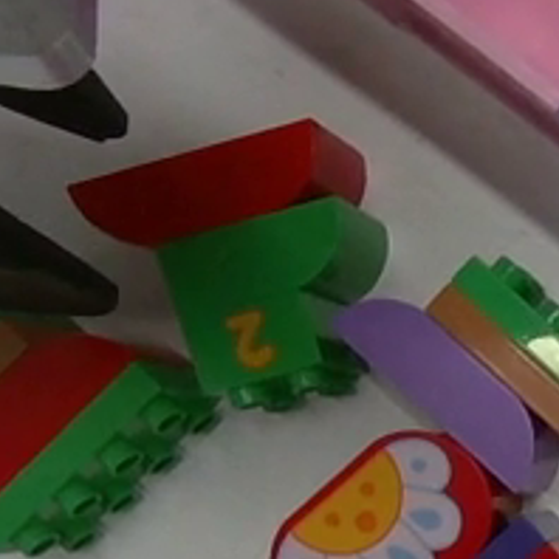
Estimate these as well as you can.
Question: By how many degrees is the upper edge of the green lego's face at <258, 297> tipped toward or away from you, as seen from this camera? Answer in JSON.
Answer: {"direction": "away", "degrees": 8}

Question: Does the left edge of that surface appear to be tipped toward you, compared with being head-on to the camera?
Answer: No.

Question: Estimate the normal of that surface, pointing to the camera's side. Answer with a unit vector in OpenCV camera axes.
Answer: (-0.42, -0.14, -0.90)

